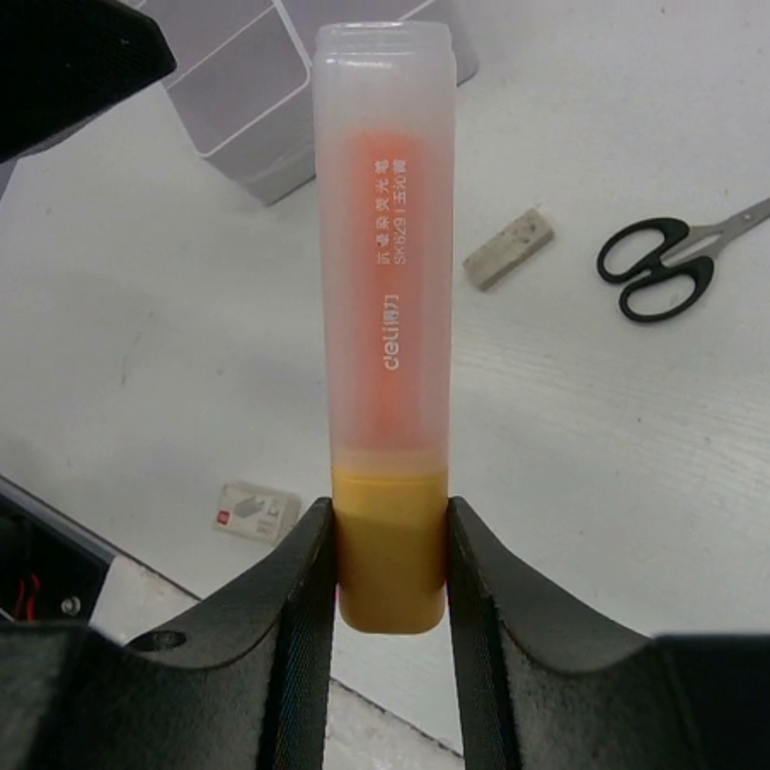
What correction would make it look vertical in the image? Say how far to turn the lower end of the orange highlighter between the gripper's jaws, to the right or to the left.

turn it 2° to the left

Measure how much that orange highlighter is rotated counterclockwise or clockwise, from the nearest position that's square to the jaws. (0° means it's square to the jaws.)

1° counterclockwise

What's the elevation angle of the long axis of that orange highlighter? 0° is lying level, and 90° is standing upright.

32°

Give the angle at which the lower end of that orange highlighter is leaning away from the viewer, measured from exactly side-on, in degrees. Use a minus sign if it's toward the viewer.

18

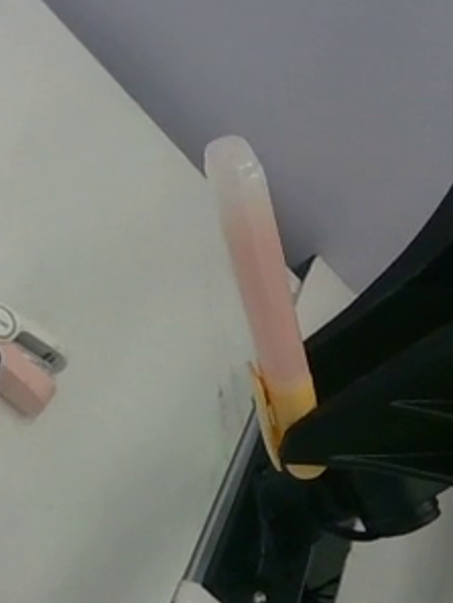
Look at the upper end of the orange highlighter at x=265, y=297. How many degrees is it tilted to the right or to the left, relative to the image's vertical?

13° to the left

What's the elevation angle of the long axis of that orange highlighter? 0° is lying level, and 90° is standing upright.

34°

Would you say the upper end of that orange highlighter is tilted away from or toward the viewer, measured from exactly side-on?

toward the viewer

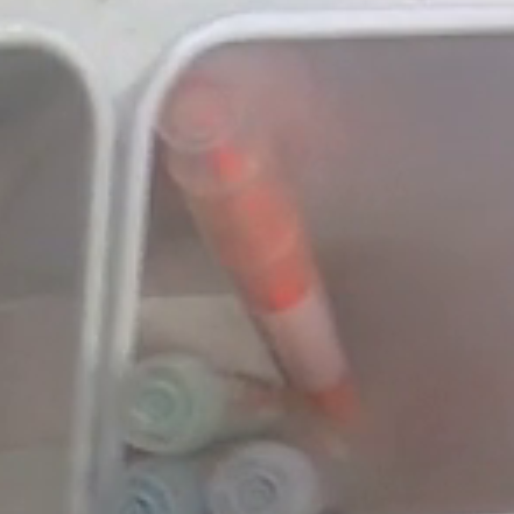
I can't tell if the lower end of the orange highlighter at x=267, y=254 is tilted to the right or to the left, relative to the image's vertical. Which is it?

to the right

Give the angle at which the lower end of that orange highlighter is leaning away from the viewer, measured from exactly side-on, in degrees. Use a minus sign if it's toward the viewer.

69

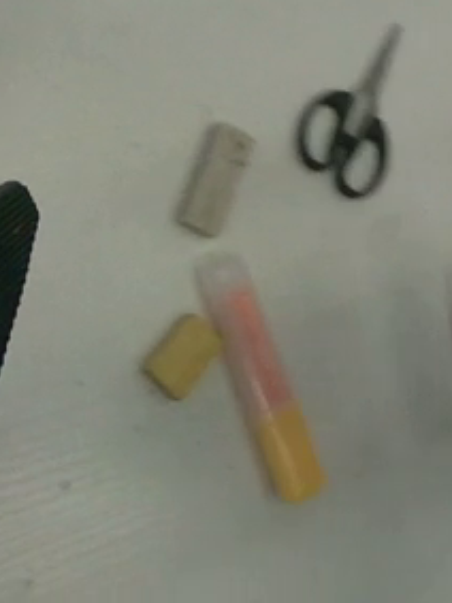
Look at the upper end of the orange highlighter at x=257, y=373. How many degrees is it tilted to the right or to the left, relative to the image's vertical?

21° to the left

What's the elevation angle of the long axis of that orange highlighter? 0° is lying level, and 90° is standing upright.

10°

